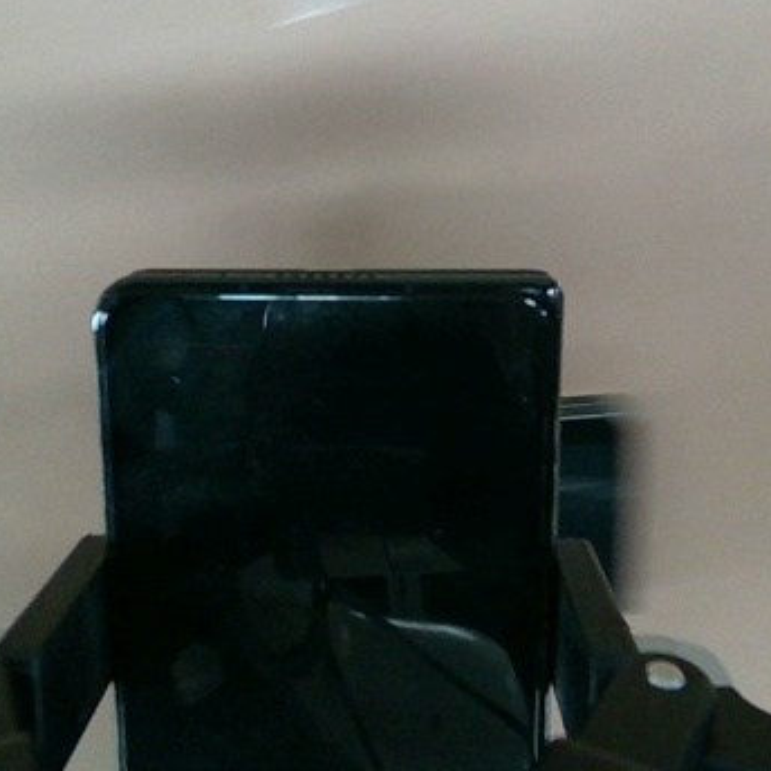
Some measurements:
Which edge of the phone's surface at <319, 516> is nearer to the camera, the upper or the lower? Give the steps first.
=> Normal (right, down, forward): [-0.07, 0.27, -0.96]
Result: the upper edge
